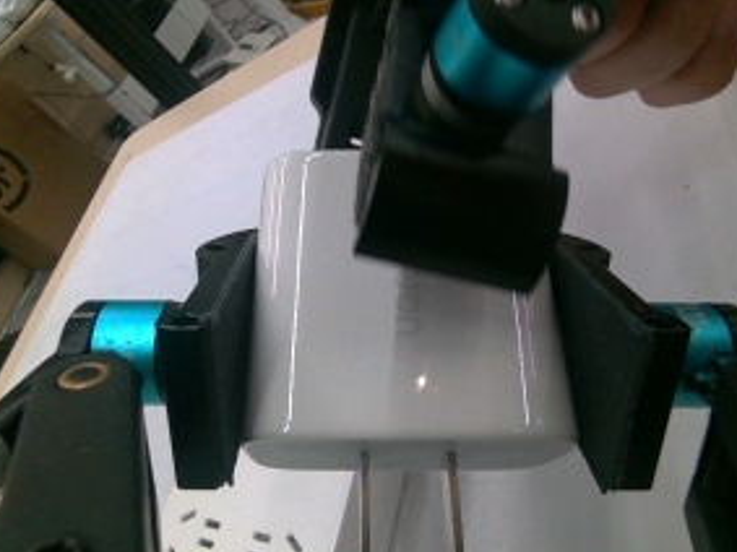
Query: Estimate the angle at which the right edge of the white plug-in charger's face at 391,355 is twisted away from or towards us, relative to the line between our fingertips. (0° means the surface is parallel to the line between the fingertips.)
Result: 0 deg.
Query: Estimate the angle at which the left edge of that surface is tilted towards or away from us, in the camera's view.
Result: Towards by 4 deg.
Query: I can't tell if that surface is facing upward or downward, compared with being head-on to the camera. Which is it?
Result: Up.
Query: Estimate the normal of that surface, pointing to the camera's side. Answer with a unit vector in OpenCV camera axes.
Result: x=0.03, y=-0.51, z=-0.86
